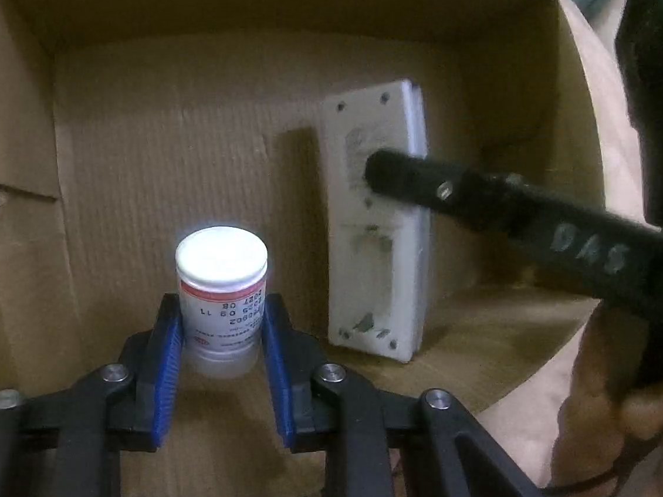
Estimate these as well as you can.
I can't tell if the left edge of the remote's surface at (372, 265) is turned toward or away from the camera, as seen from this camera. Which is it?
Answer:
Away.
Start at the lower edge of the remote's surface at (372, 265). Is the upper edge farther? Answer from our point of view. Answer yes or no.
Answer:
No.
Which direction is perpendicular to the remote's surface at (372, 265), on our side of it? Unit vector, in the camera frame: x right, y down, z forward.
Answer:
(-0.65, 0.16, -0.74)
